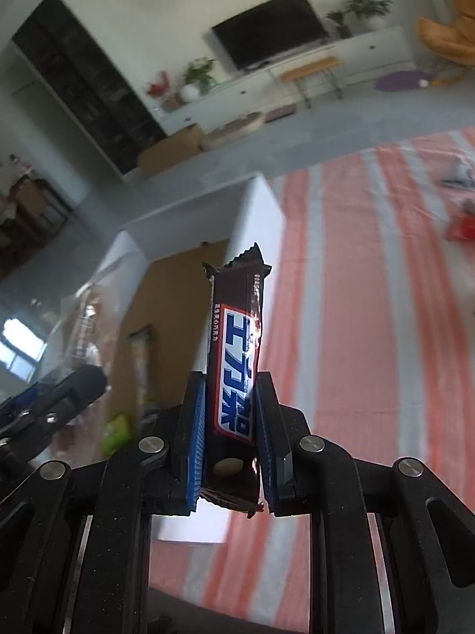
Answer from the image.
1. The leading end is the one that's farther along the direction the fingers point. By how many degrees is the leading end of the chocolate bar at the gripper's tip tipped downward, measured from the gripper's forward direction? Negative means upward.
-50
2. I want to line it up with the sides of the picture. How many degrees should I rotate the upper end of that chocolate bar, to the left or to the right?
Turn it 2° left.
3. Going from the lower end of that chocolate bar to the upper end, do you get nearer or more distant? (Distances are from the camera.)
More distant.
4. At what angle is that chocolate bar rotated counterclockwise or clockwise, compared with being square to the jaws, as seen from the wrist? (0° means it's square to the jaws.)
3° CW.
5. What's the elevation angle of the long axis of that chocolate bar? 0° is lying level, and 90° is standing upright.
15°.
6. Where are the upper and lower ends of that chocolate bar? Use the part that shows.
237,244 and 226,511
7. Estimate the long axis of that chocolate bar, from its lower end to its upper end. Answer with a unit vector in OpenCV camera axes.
[0.03, -0.92, 0.38]
